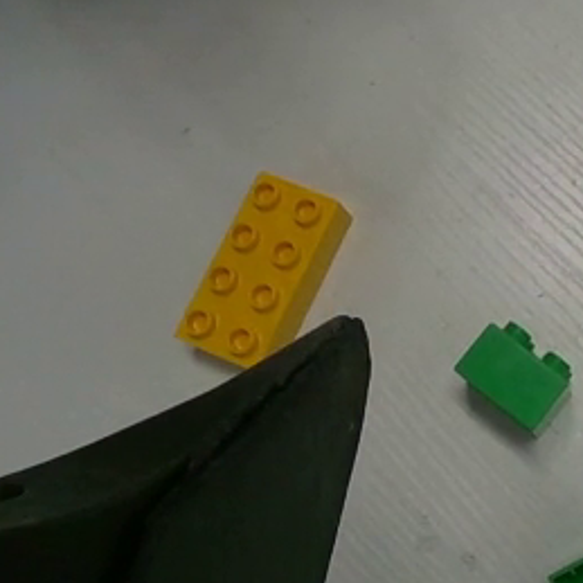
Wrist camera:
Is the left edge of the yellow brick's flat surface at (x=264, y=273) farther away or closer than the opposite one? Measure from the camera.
Farther away
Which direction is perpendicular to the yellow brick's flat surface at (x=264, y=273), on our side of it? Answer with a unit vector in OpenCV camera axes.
x=-0.32, y=-0.21, z=-0.92
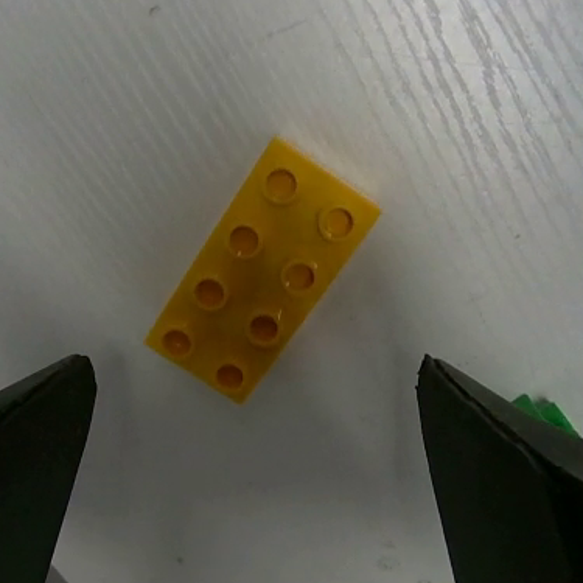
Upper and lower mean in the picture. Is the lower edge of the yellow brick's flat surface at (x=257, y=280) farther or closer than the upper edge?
Farther
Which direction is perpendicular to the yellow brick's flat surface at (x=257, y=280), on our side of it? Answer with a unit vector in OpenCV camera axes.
x=-0.07, y=0.25, z=-0.96
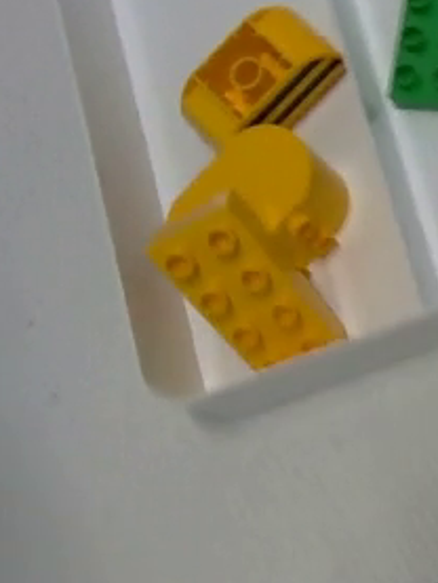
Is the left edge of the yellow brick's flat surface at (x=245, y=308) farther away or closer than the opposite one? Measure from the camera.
Farther away
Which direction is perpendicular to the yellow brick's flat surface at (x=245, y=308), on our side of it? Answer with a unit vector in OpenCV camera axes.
x=-0.16, y=0.39, z=-0.91
